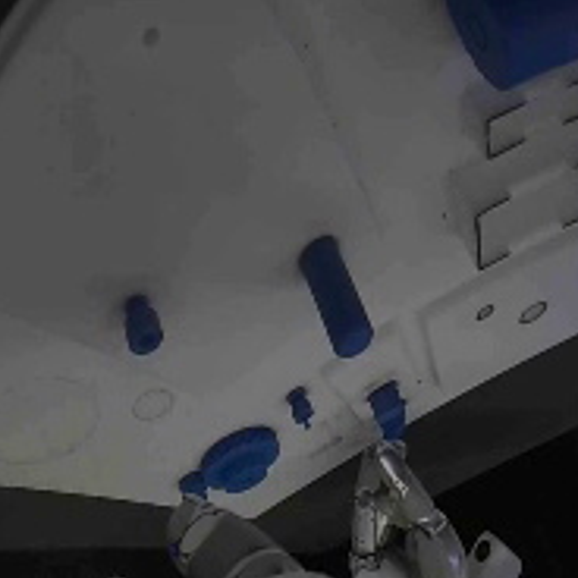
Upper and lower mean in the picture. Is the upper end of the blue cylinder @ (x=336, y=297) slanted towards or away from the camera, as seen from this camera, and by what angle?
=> 29° away from the camera.
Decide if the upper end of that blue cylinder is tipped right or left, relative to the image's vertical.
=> Left.
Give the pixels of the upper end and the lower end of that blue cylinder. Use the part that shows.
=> (x=312, y=242) and (x=358, y=353)
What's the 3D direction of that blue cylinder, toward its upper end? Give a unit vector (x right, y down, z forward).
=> x=-0.36, y=-0.77, z=0.53
